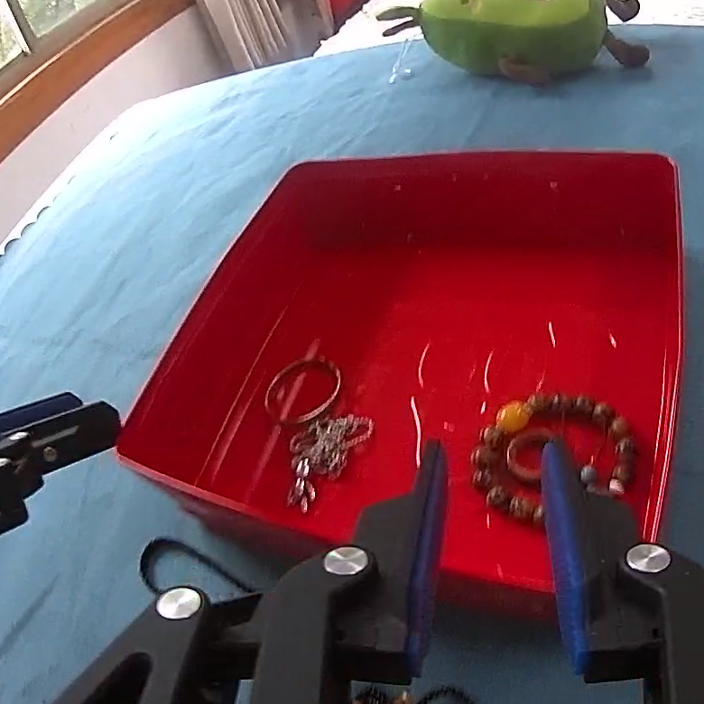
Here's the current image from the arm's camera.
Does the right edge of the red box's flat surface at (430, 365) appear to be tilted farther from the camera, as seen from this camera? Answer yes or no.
No.

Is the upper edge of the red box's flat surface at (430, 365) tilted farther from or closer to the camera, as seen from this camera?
Farther.

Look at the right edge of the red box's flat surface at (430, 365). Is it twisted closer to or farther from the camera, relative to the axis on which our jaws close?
Closer.

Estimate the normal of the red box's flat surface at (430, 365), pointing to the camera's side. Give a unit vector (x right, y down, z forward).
(-0.36, -0.59, -0.72)

